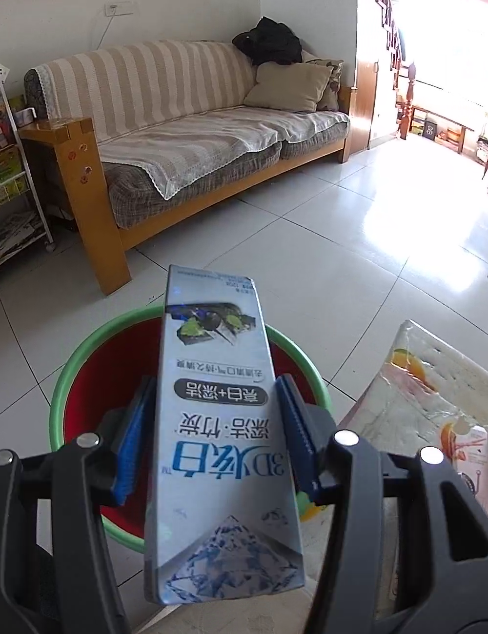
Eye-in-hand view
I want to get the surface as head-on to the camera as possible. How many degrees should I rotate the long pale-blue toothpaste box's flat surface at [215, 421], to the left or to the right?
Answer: turn it left by 13 degrees
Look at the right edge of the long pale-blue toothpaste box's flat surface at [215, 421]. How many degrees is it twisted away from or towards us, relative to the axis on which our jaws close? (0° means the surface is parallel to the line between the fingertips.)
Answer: away by 12 degrees
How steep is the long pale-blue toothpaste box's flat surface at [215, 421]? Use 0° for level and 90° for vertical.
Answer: 15 degrees
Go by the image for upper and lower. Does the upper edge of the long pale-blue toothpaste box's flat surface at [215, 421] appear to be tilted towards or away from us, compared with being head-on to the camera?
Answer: away
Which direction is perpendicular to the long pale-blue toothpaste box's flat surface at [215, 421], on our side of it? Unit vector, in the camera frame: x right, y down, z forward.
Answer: (0.27, -0.69, -0.67)
